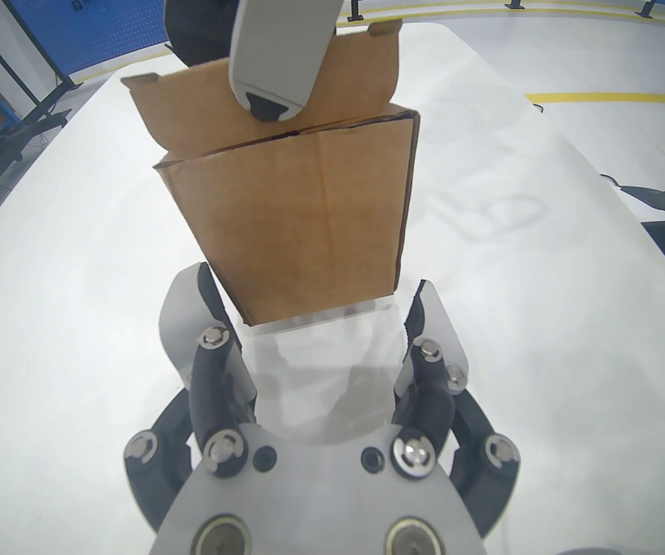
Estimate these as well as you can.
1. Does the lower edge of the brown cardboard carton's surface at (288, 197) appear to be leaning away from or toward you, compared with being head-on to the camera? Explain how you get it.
Normal (right, down, forward): (0.20, 0.61, -0.77)
Result: Away
